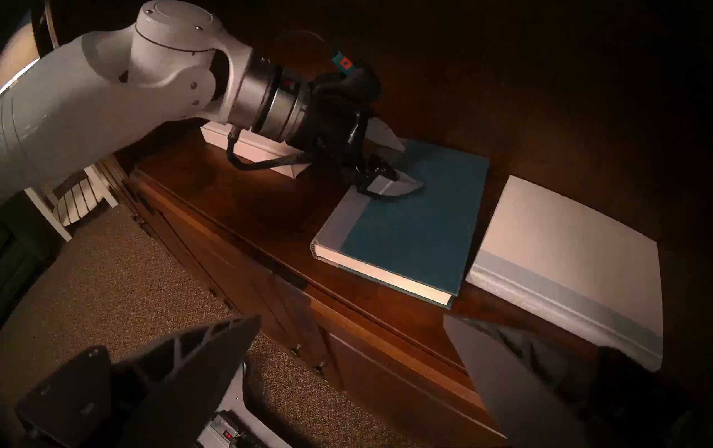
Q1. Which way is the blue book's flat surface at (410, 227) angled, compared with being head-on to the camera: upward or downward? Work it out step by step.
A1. Normal (right, down, forward): x=-0.04, y=-0.68, z=-0.74
Result: Upward.

